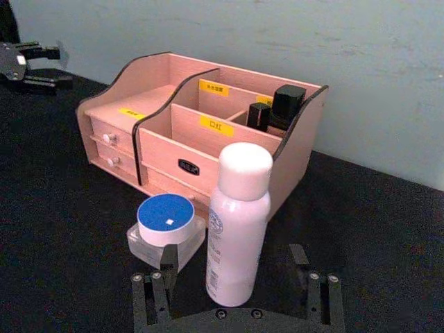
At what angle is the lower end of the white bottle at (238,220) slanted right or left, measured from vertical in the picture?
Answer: 6° left
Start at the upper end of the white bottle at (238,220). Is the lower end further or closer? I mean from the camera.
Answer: Further
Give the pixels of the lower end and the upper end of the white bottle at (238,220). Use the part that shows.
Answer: (229,306) and (246,142)
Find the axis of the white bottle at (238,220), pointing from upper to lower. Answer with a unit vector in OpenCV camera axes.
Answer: [-0.05, 0.87, 0.48]
